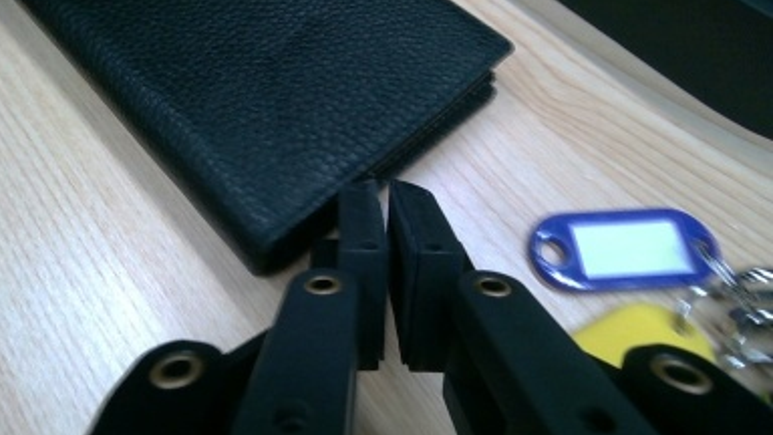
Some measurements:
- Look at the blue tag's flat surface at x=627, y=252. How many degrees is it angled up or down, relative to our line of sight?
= Up by 24 degrees
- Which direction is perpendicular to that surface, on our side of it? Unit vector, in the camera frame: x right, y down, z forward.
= [0.03, -0.42, -0.91]
